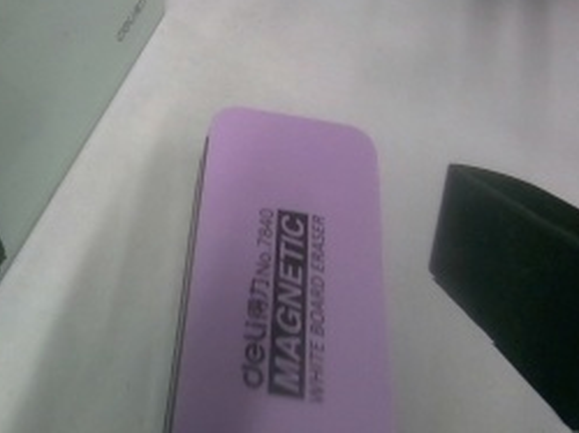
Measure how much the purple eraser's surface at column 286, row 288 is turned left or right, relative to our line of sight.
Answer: 19° right
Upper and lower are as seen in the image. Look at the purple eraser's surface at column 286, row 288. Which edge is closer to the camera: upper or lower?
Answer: Lower
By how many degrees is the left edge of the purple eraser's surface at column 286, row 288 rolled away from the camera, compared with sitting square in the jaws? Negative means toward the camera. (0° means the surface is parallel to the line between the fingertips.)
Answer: -5
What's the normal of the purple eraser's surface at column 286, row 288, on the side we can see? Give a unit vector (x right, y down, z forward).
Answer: x=0.31, y=-0.37, z=-0.88
